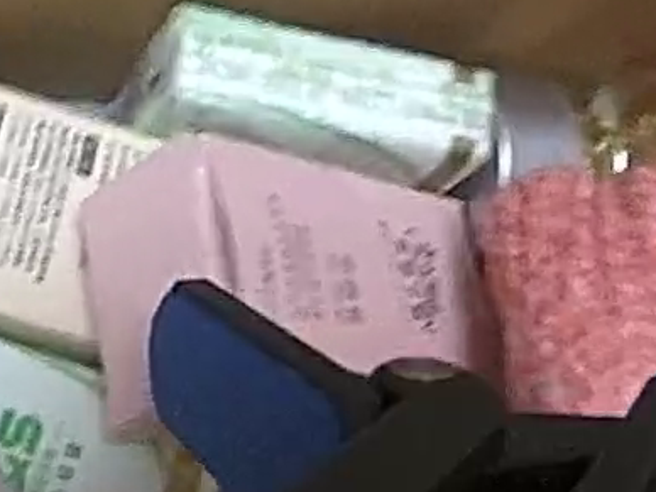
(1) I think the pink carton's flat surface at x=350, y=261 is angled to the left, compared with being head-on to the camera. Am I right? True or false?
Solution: False.
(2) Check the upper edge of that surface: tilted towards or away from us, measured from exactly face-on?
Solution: Away.
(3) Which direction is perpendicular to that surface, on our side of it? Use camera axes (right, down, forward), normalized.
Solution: (0.77, -0.33, -0.55)
